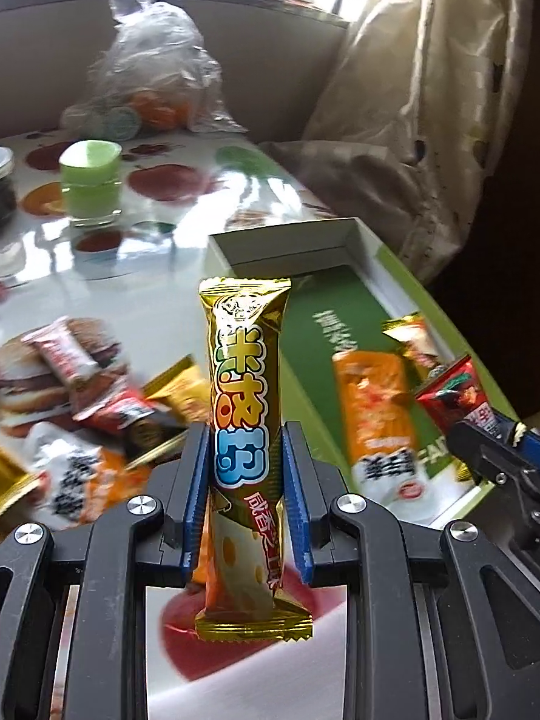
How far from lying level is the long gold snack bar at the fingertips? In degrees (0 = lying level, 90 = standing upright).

12 deg

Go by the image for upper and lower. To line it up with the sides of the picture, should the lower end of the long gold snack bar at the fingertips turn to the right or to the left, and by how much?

0 deg

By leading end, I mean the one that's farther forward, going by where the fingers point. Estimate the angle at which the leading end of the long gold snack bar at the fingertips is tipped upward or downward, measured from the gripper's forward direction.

49 deg up

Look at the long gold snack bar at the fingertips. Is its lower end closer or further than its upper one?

Closer

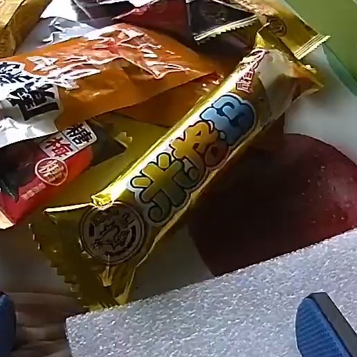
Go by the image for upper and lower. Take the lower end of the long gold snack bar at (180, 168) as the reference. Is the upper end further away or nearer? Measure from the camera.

Further away

